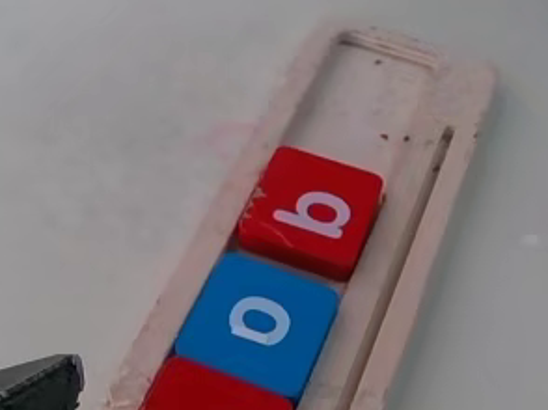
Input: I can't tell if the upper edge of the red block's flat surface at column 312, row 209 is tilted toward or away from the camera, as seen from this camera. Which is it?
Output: away
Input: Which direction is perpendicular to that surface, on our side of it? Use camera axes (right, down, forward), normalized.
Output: [0.06, -0.58, -0.81]
